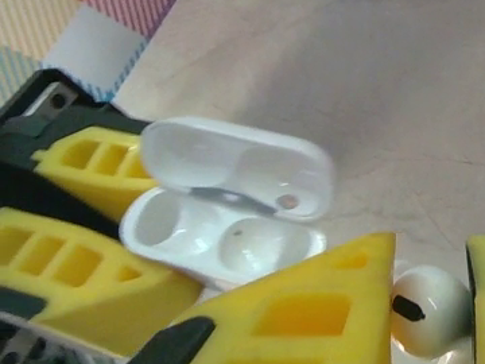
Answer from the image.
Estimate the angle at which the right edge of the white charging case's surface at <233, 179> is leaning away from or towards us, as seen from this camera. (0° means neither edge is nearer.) Towards by 34 degrees
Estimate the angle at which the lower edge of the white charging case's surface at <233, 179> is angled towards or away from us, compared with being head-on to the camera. Away by 23 degrees
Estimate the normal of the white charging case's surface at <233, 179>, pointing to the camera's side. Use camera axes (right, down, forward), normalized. [-0.51, 0.34, -0.79]
